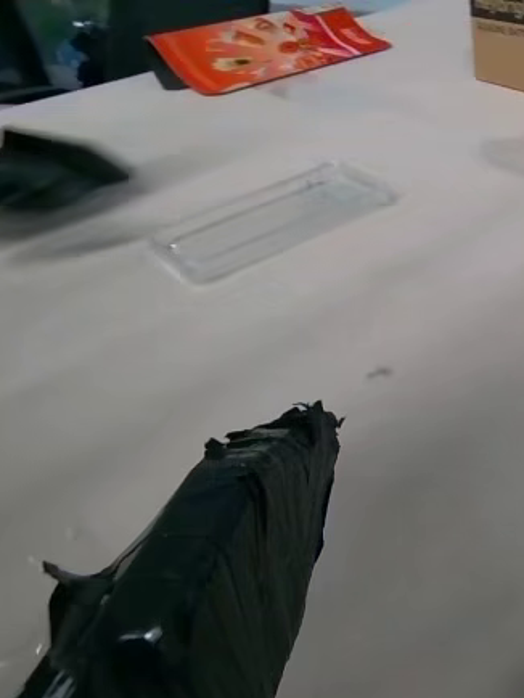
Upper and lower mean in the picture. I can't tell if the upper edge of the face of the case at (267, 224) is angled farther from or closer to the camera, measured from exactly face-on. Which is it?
Farther.
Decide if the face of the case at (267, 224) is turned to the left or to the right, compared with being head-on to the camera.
Left.
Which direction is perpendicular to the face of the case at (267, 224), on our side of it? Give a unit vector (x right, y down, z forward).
x=-0.28, y=-0.78, z=-0.56
